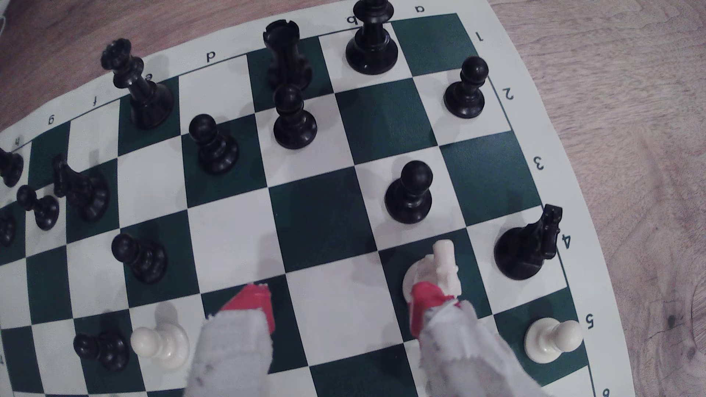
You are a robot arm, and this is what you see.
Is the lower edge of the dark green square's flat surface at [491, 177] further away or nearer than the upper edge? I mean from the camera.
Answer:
nearer
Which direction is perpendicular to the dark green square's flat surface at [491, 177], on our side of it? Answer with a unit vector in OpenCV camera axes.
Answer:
x=-0.01, y=-0.34, z=-0.94
